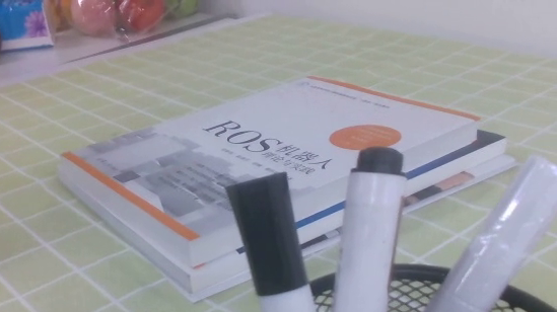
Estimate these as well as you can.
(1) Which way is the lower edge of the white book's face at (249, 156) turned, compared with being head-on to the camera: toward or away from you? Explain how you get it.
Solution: Normal (right, down, forward): (-0.04, -0.92, -0.39)
Result: Toward me
